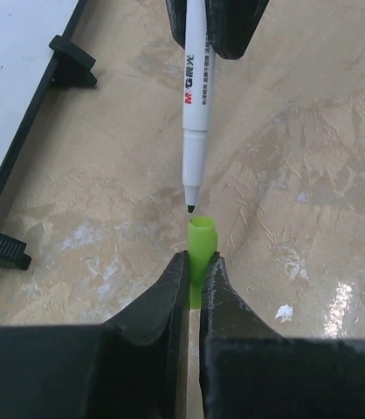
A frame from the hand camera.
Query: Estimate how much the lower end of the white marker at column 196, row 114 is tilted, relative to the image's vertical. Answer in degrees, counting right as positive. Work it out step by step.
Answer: Ends: lower column 192, row 212; upper column 201, row 0
Result: -2
